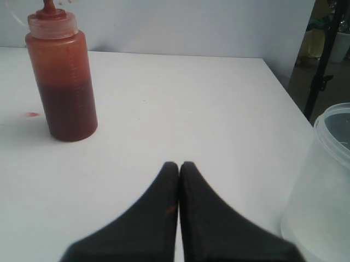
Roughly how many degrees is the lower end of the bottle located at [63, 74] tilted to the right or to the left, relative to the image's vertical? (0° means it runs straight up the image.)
right by 12 deg
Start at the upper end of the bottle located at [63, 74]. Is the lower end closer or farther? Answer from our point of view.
farther
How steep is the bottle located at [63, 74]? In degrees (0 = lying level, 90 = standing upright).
89 deg
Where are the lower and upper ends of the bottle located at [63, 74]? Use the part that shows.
[77, 140] and [47, 0]
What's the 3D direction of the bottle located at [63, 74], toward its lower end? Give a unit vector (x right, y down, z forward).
[-0.05, 0.80, 0.60]
